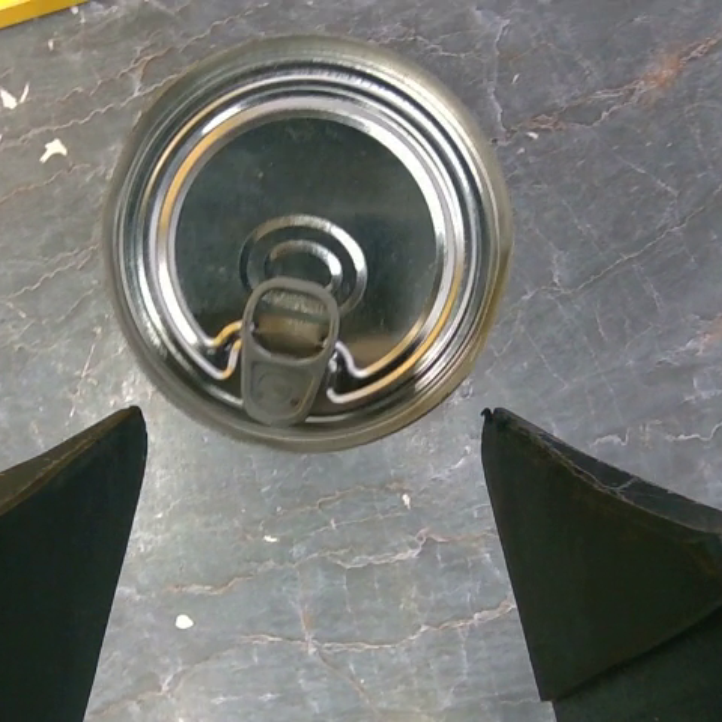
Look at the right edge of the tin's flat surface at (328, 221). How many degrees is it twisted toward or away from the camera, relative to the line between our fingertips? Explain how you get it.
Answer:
Normal (right, down, forward): (0.03, 0.19, -0.98)
Line between the fingertips: (1.00, 0.00, 0.08)
Result: 2 deg toward
